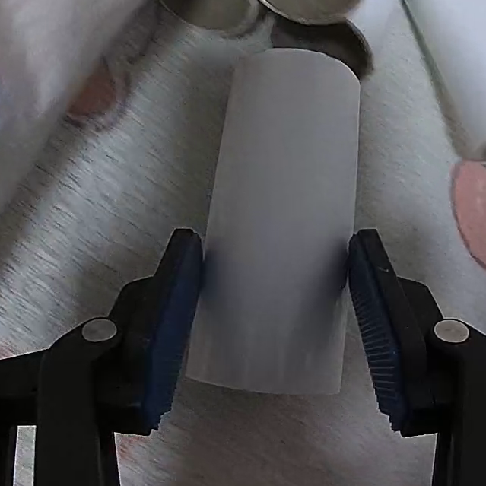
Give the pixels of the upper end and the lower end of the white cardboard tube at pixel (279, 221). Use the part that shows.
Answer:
(298, 49) and (260, 392)
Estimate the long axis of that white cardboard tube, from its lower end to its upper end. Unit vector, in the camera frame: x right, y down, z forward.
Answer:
[0.13, -0.97, 0.19]
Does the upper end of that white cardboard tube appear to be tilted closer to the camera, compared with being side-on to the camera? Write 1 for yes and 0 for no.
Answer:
0
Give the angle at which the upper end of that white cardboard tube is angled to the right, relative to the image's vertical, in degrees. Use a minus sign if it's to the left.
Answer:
6
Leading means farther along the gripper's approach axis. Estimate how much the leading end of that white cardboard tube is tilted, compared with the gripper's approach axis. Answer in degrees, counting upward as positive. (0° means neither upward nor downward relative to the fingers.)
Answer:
49
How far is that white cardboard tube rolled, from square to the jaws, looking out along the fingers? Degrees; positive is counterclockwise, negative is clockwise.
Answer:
-8
